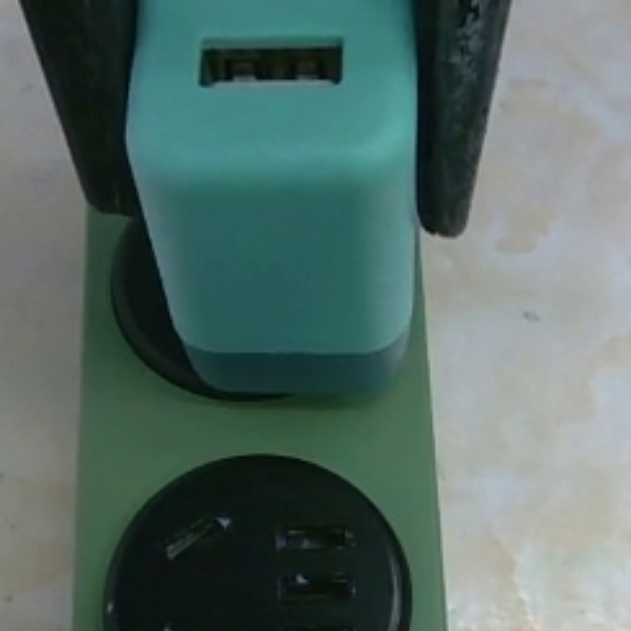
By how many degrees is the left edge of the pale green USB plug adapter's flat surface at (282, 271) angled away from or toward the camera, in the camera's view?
4° away from the camera
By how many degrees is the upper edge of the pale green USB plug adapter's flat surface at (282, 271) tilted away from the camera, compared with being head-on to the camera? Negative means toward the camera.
-56
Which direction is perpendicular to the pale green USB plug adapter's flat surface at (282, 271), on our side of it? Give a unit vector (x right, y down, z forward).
(-0.03, 0.85, -0.53)
